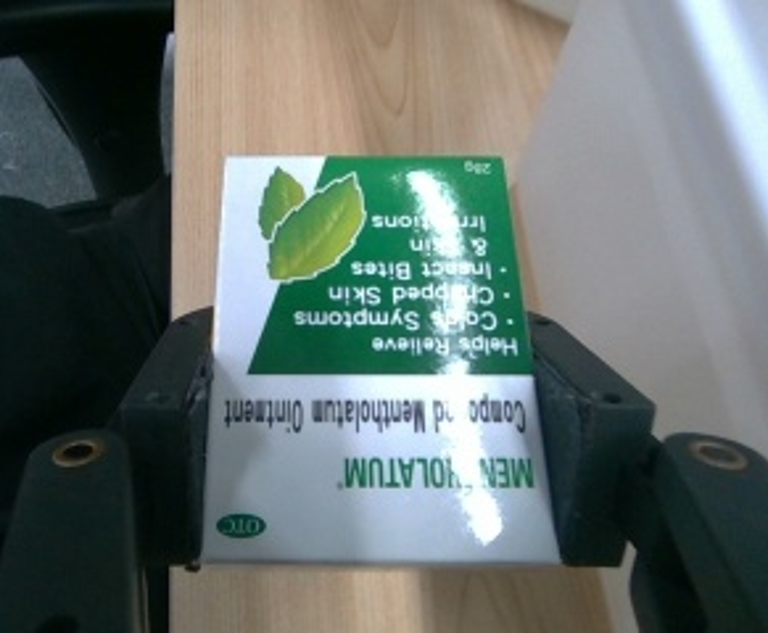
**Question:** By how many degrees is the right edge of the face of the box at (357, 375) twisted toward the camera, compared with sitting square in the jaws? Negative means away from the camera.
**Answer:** 1

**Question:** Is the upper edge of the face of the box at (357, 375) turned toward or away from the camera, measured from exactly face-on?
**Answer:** Away.

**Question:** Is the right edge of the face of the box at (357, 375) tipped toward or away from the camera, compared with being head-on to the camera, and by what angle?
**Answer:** Away by 4°.

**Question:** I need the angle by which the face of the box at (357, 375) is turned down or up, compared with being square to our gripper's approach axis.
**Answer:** Up by 39°.

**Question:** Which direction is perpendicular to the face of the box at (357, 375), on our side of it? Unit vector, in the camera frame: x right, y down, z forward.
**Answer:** [0.12, -0.36, -0.93]

